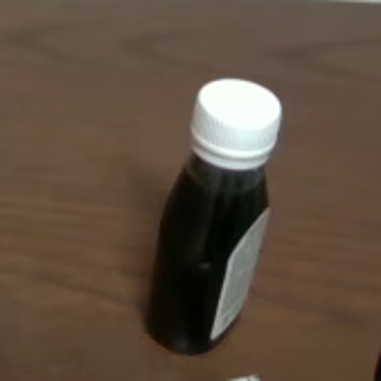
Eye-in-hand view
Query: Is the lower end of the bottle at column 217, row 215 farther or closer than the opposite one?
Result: farther
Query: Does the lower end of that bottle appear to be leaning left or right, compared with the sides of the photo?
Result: left
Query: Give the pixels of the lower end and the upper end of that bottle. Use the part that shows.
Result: column 182, row 353 and column 251, row 82
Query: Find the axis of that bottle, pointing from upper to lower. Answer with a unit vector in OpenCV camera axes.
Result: [-0.20, 0.84, 0.50]
